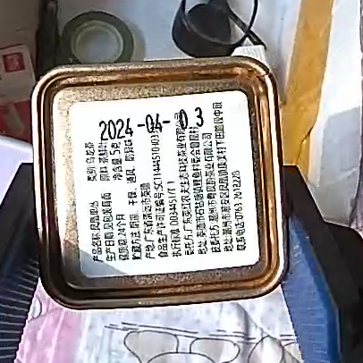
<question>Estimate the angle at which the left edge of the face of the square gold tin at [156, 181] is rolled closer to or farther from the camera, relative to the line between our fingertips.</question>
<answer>1 degree closer to the camera</answer>
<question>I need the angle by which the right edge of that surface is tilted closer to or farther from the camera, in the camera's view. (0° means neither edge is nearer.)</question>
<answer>2 degrees farther from the camera</answer>
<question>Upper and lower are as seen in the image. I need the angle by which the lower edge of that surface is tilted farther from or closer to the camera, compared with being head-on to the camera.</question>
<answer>2 degrees farther from the camera</answer>
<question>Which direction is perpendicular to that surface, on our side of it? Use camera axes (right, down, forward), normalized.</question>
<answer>[0.07, 0.04, -1.00]</answer>
